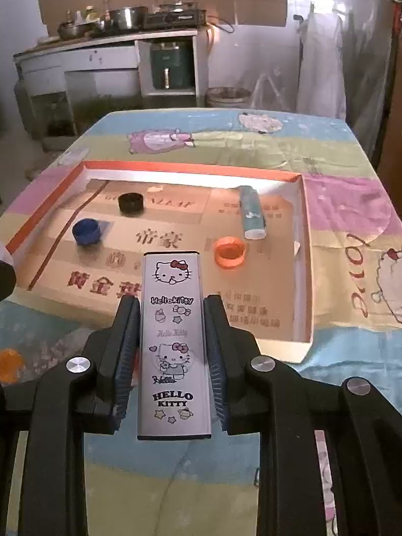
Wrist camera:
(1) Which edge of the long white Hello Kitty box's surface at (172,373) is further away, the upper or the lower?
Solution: Upper.
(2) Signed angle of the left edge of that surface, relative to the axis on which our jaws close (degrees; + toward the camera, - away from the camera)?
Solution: -2
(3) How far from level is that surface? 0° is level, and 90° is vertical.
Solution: 9 degrees.
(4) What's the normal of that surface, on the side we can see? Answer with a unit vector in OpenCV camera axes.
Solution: [0.03, -0.56, -0.83]
